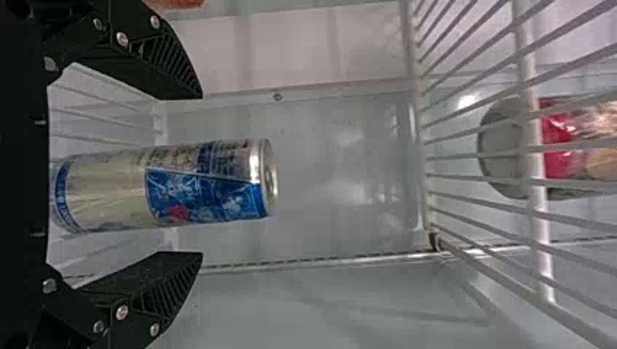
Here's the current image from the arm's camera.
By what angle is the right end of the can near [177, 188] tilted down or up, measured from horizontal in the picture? 4° up.
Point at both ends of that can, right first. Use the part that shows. [277, 180] and [50, 197]
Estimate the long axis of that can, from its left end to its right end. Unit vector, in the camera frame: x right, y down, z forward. [1.00, -0.07, -0.07]
